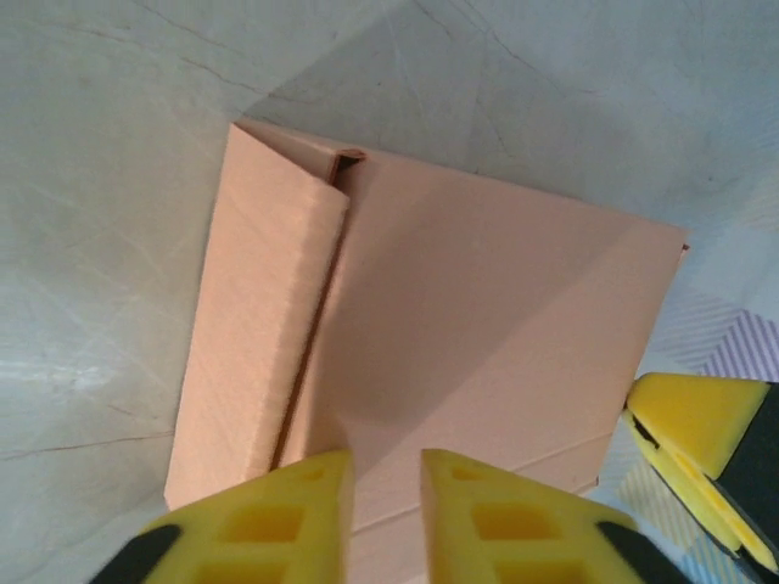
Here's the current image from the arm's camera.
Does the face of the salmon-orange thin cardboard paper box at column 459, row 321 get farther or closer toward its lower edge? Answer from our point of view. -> farther
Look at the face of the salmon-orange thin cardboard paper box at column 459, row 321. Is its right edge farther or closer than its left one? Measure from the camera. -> farther
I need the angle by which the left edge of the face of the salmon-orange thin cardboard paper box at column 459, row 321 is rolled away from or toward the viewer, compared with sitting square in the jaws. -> toward by 37 degrees
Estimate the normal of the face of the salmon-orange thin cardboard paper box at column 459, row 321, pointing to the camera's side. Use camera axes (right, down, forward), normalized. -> [0.62, 0.31, -0.72]
